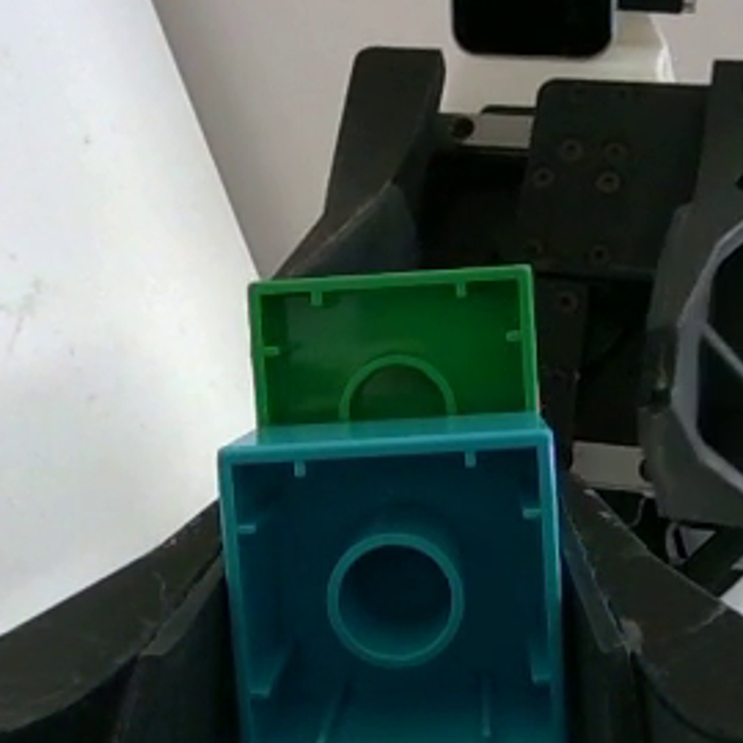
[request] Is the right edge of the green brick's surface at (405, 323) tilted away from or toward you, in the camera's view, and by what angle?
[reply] toward by 2 deg
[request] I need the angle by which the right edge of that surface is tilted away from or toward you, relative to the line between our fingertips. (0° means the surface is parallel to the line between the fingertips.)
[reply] away by 2 deg
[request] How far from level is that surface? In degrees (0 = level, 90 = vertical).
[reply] 79 deg
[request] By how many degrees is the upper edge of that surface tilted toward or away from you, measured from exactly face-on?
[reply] toward by 1 deg
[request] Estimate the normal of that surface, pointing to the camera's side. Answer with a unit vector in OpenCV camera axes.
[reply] x=-0.07, y=0.07, z=-1.00
